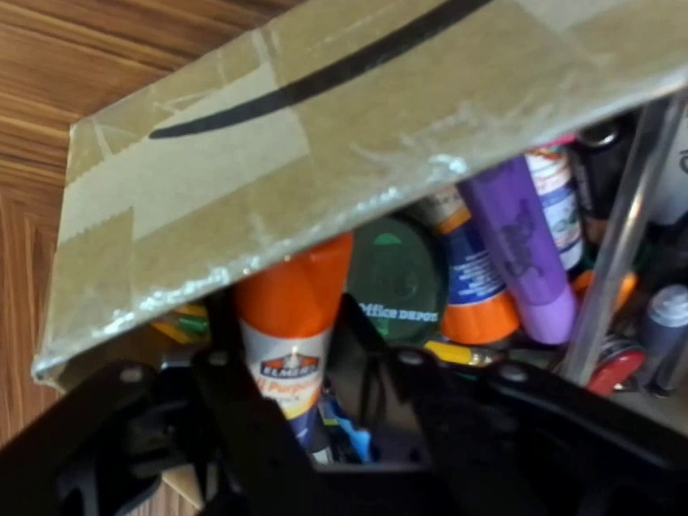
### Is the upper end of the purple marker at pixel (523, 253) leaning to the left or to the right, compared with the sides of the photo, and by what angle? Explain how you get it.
Ends: upper (486, 168); lower (561, 343)
Result: Left by 23 degrees

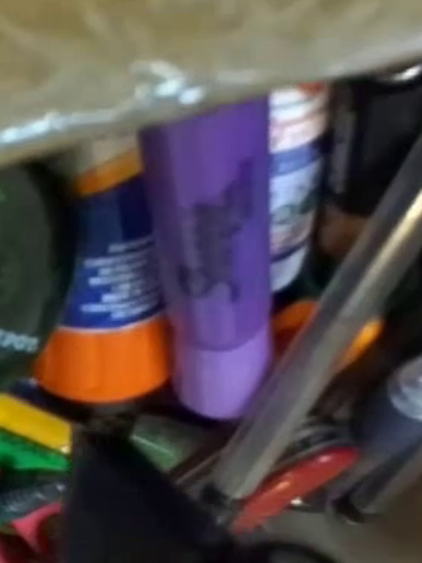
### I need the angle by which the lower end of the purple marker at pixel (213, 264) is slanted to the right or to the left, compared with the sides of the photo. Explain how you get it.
Ends: lower (232, 418); upper (194, 109)
Result: Right by 7 degrees

